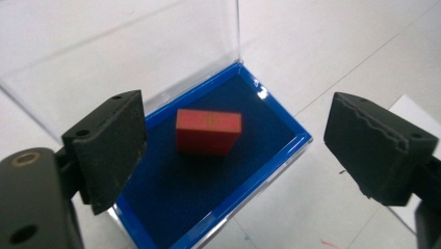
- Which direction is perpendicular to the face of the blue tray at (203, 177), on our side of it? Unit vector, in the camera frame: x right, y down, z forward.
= x=0.14, y=-0.41, z=-0.90
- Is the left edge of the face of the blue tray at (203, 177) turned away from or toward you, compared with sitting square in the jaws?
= Toward me.
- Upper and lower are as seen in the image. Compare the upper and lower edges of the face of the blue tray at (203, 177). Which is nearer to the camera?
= The lower edge.
